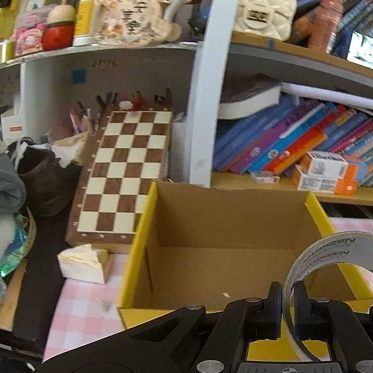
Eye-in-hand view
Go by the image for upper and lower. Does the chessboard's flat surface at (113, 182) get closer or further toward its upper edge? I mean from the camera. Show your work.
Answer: Normal (right, down, forward): x=-0.01, y=-0.53, z=-0.85
Result: Further
